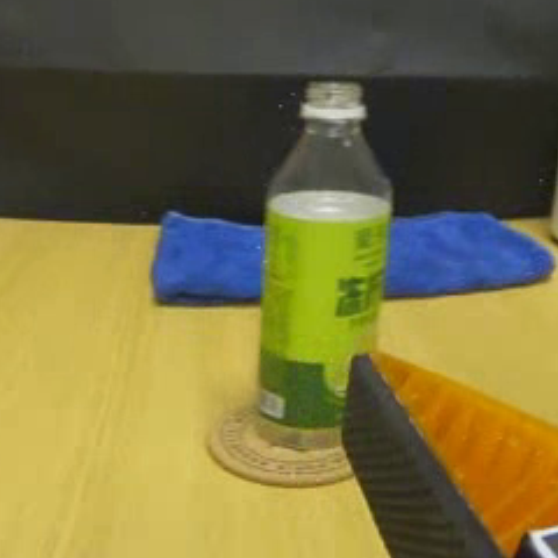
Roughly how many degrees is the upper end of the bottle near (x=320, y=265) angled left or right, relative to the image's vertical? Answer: 7° right
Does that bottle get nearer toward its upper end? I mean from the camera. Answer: yes
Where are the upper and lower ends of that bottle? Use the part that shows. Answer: (x=339, y=81) and (x=291, y=447)
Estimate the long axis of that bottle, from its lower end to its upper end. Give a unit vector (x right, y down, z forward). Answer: [0.10, -0.97, -0.23]
